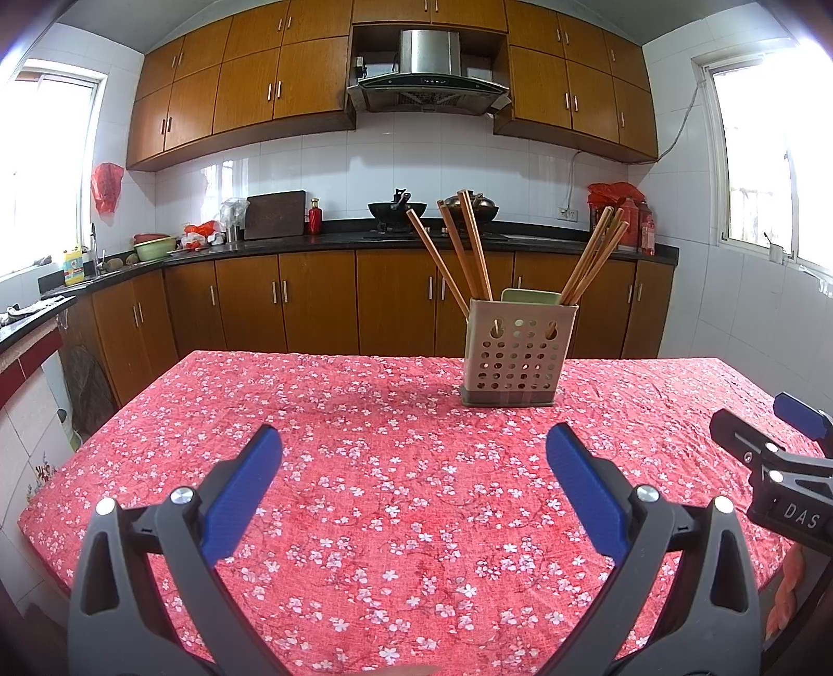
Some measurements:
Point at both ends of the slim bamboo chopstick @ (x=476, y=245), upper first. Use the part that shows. (x=462, y=190) and (x=489, y=300)
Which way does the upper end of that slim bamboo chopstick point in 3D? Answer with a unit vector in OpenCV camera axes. x=-0.30, y=-0.78, z=-0.55
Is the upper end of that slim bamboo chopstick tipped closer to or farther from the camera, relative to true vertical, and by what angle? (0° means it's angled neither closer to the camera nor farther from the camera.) 17 degrees closer to the camera
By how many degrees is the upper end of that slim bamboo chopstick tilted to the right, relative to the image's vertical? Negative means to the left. -14
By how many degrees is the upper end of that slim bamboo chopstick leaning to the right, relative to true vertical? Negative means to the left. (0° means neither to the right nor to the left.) -16
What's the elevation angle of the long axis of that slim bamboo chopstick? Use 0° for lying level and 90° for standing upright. 67 degrees
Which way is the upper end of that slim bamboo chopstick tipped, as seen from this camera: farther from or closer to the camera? closer to the camera
